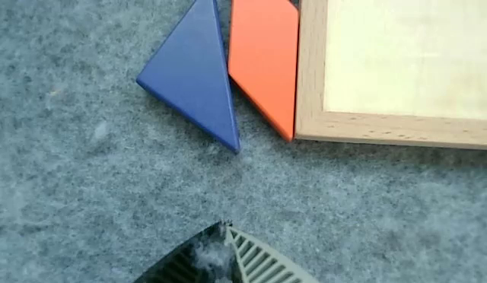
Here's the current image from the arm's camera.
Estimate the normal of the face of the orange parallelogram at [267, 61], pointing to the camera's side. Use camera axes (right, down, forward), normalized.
x=-0.03, y=-0.19, z=-0.98
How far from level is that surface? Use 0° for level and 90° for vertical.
1 deg.
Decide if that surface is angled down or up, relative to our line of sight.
Up.
